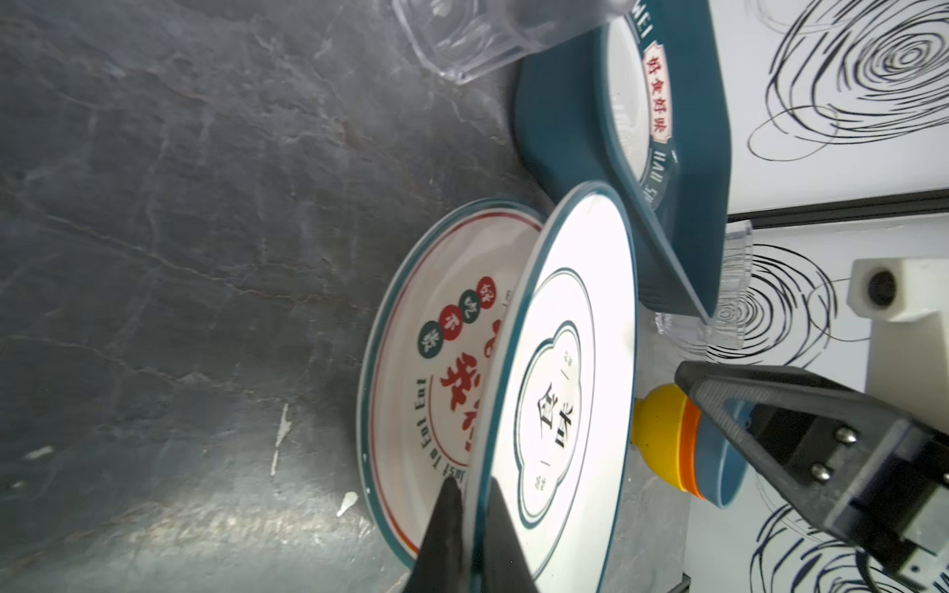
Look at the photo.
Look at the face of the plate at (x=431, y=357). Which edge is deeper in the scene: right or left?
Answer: right
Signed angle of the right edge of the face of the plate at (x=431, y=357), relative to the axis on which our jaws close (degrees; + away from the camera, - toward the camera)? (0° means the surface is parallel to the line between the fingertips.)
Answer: 43
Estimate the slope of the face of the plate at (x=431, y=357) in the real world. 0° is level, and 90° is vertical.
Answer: 1 degree
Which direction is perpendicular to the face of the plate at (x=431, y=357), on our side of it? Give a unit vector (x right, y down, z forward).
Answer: x=0.70, y=0.02, z=-0.71
